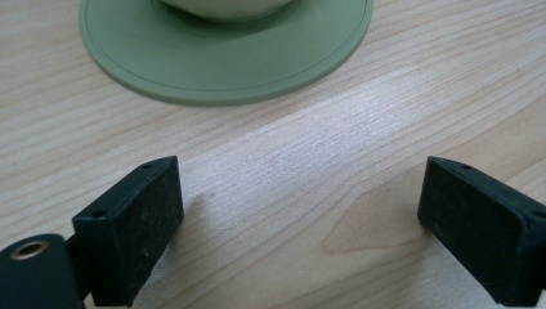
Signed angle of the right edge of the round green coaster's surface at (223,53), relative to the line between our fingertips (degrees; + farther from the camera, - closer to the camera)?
-1
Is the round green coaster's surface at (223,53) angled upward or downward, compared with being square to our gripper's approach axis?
up
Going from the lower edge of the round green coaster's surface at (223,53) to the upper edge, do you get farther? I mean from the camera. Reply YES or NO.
YES
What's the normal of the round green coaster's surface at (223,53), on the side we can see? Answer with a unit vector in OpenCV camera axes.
(-0.01, -0.45, -0.89)
